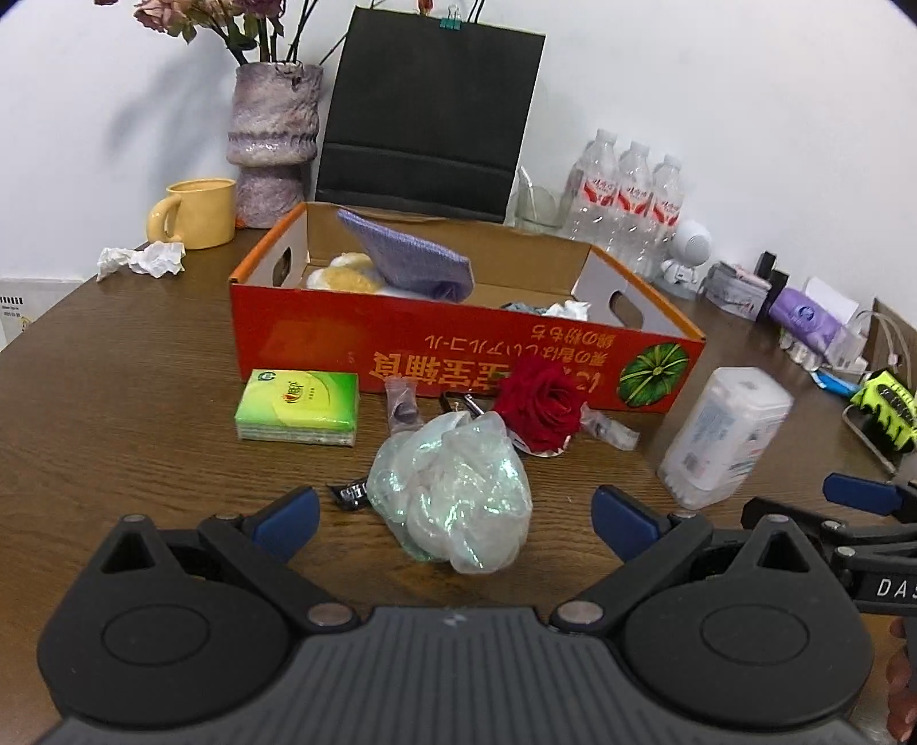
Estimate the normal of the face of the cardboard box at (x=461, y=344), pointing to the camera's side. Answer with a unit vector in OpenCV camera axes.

x=0.12, y=0.60, z=-0.79

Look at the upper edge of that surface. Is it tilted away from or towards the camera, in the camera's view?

towards the camera

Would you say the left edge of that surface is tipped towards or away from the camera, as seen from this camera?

towards the camera

